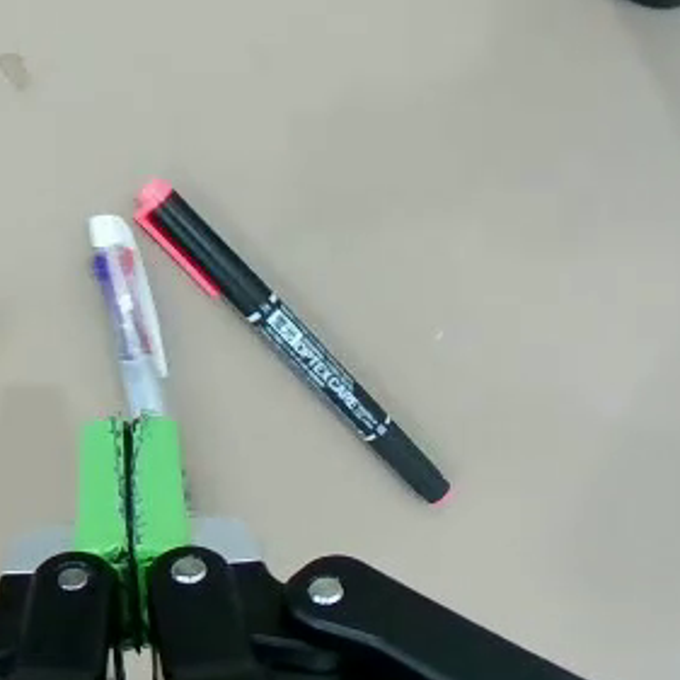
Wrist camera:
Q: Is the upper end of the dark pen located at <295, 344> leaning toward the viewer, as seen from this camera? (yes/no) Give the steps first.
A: Ends: upper <142, 191>; lower <446, 499>
Axis, lower to upper (right, down, forward): [-0.68, -0.69, -0.26]
Result: yes
